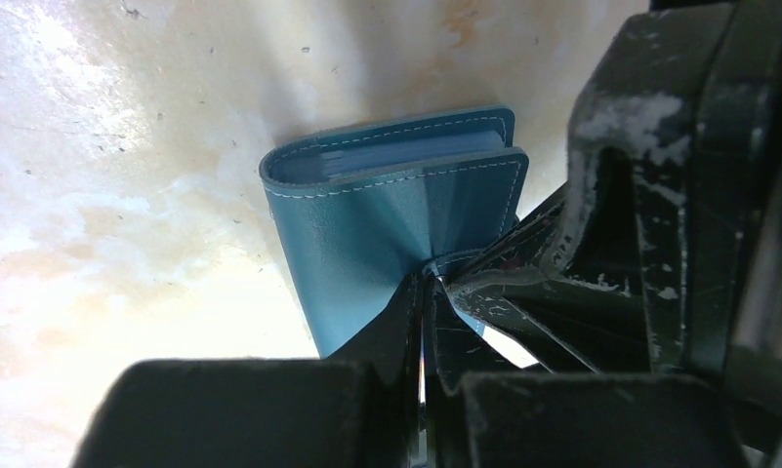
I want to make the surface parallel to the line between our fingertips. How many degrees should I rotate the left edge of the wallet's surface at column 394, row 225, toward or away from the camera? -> Turn it 18° away from the camera.
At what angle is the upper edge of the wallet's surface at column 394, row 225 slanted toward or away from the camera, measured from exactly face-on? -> 43° toward.
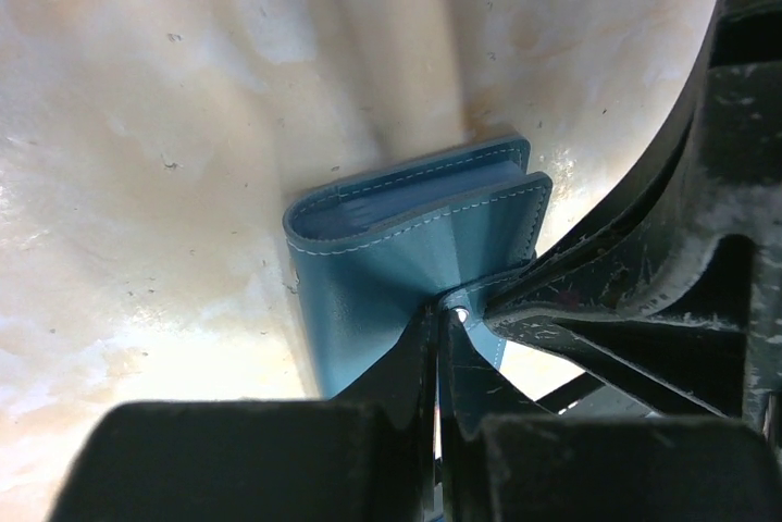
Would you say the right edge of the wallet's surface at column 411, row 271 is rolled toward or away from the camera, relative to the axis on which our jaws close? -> Away.
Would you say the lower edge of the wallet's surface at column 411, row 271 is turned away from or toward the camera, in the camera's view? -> Away.
